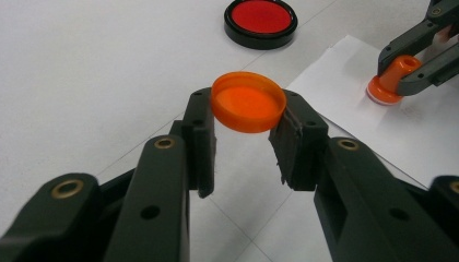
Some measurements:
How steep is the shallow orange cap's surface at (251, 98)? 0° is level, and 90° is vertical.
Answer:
8°
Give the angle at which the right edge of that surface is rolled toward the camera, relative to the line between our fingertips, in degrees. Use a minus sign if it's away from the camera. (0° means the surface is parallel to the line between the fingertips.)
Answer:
-11
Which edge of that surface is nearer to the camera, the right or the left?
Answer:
left
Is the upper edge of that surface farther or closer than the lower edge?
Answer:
farther
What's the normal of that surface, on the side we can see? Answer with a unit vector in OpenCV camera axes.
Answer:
x=0.19, y=-0.54, z=-0.82
